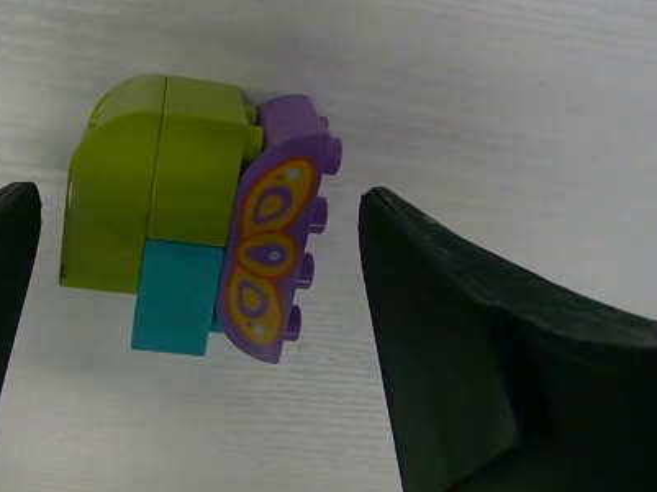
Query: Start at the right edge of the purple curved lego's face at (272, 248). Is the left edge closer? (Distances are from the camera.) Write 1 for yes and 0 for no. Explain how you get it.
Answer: Normal (right, down, forward): (0.21, 0.49, -0.85)
Result: 1
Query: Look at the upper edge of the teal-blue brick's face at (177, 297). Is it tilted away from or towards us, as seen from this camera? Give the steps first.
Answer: Normal (right, down, forward): (0.19, 0.50, -0.85)
Result: towards
